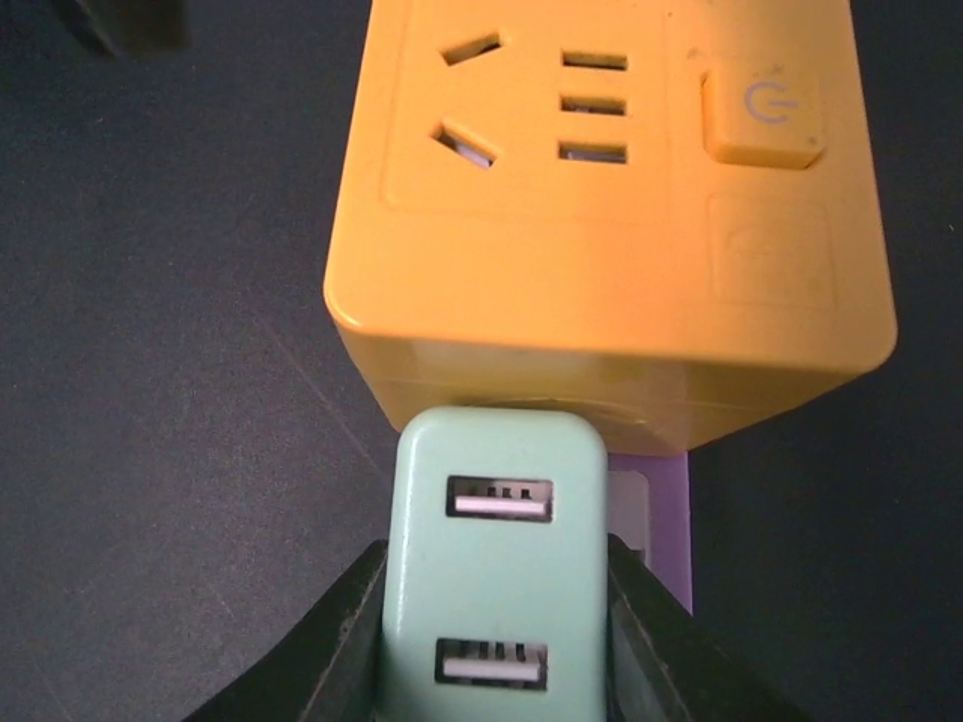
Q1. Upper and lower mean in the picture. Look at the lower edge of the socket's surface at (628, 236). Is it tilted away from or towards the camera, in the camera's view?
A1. Towards.

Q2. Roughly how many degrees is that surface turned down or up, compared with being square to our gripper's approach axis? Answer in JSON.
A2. {"direction": "up", "degrees": 41}

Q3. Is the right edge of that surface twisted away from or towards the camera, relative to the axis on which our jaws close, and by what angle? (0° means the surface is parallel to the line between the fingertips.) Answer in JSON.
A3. {"direction": "away", "degrees": 1}

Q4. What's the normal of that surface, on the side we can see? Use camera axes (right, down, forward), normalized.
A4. (0.00, -0.27, -0.96)

